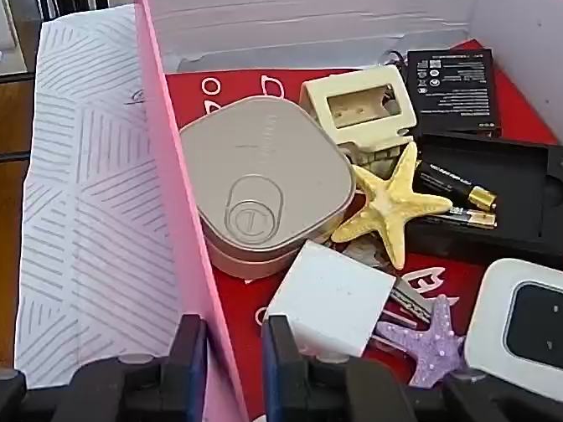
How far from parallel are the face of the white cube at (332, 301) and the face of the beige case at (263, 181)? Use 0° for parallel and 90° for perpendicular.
6 degrees
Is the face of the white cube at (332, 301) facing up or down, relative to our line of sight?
up
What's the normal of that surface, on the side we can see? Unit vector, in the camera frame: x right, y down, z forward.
(0.07, -0.57, -0.82)
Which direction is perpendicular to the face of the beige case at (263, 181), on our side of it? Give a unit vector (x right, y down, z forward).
(0.14, -0.51, -0.85)
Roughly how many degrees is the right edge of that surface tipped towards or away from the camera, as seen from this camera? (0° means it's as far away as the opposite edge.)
away by 8 degrees
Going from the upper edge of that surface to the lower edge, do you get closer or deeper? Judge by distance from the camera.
closer
